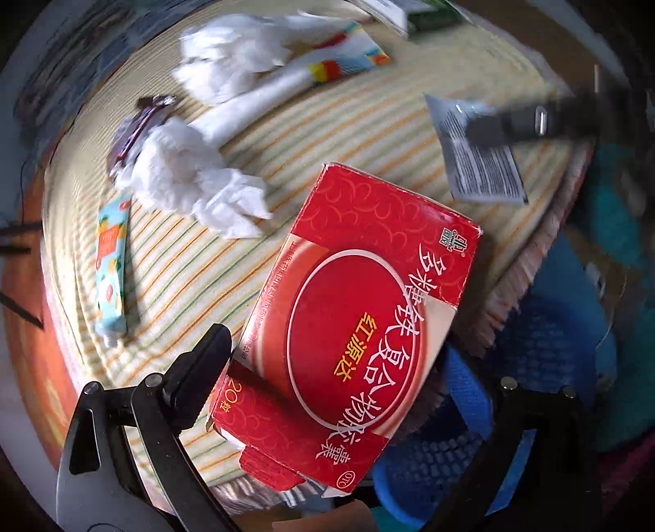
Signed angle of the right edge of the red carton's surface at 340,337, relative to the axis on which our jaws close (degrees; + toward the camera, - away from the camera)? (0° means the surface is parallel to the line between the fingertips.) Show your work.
Normal (right, down, forward): x=-0.16, y=-0.20, z=-0.97
Line between the fingertips: x=1.00, y=0.01, z=0.01
Result: 10
